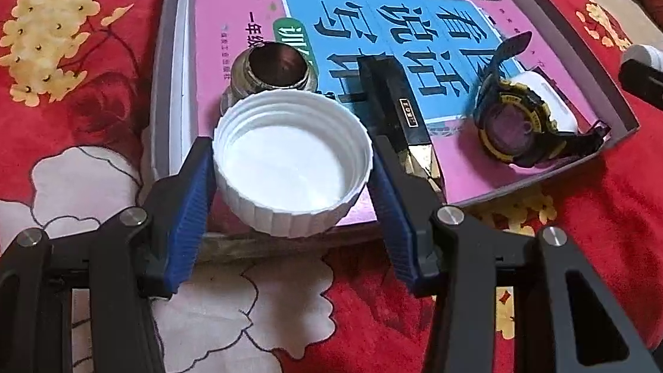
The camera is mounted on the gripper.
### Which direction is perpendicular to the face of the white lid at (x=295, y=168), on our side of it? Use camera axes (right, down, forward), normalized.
(0.19, -0.43, -0.88)

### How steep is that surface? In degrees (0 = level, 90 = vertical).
6 degrees.

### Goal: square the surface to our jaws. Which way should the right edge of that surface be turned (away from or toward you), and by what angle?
Turn it 5 degrees toward me.

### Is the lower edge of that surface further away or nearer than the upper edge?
Nearer.

